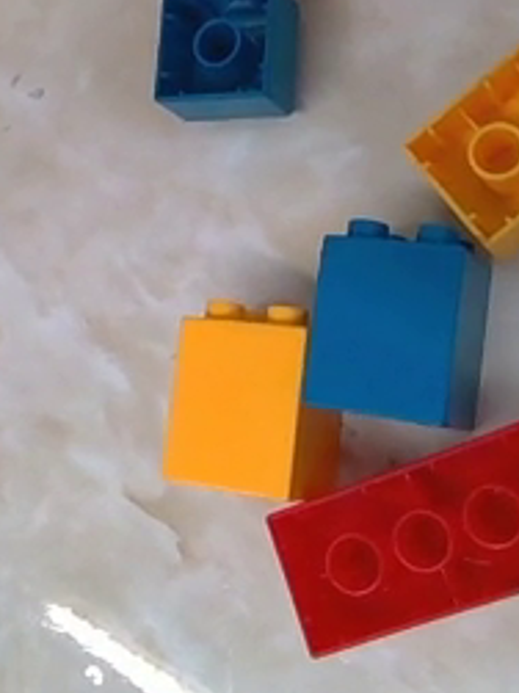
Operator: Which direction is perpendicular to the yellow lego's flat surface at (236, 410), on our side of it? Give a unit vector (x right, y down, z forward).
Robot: (-0.38, -0.10, -0.92)
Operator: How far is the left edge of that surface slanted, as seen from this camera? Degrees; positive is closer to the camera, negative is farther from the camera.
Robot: -24
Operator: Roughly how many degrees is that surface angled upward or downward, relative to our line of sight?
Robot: 3 degrees up
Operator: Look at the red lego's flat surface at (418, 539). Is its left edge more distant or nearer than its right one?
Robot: more distant
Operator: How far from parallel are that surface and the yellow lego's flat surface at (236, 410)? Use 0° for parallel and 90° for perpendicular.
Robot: 2 degrees
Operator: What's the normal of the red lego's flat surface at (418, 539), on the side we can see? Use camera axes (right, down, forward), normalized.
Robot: (-0.36, -0.09, -0.93)
